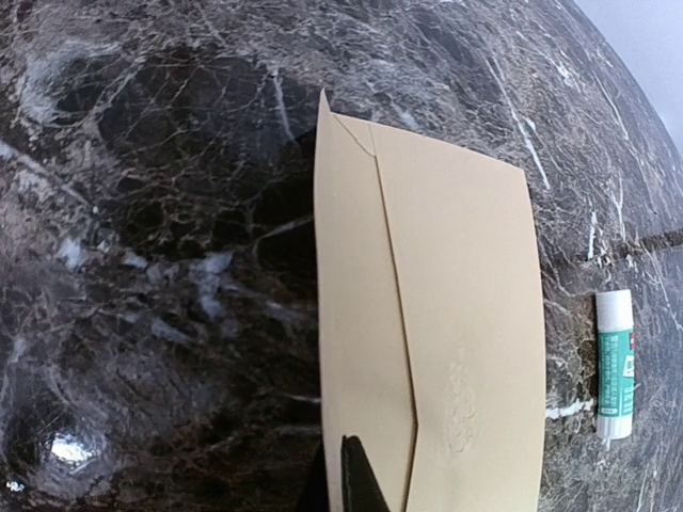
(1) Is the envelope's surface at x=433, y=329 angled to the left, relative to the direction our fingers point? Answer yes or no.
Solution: No
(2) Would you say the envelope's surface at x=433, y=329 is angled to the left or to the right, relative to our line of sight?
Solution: To the right
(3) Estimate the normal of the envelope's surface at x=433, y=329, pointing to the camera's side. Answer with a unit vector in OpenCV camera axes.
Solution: (0.42, -0.19, -0.89)
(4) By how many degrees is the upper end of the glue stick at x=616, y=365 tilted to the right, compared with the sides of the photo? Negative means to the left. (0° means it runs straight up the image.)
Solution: 0
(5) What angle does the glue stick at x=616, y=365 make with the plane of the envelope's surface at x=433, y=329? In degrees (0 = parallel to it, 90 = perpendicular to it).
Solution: 0 degrees
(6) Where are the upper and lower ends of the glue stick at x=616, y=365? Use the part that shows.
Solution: x=612, y=291 and x=613, y=439
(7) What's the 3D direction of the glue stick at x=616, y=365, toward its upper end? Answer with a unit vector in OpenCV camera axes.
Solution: (-0.04, -0.98, 0.19)
